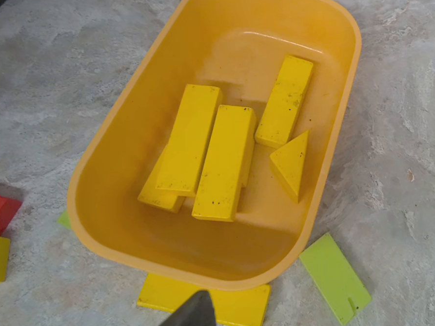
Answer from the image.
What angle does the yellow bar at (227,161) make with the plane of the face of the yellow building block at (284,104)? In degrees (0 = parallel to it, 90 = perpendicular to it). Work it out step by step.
Ends: upper (240,105); lower (212,220)
Axis, lower to upper (right, down, forward): (0.21, -0.94, 0.27)
Other normal: (-0.26, -0.33, -0.91)
Result: 0°.
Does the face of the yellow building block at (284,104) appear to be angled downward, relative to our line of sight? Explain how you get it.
Normal (right, down, forward): (-0.26, -0.33, -0.91)
Result: Nope.
